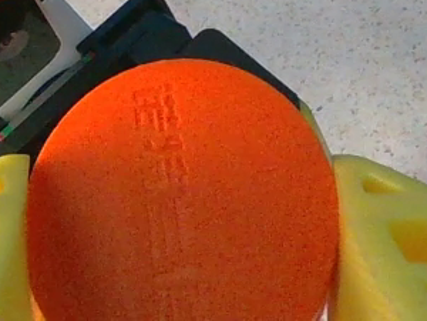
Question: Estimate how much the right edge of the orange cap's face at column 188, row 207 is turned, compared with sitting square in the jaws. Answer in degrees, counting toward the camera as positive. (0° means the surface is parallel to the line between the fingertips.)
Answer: 3

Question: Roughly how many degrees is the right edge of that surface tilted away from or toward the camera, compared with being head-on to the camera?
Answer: toward by 2°

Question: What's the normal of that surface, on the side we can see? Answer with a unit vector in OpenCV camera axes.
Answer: [0.00, -0.17, -0.99]

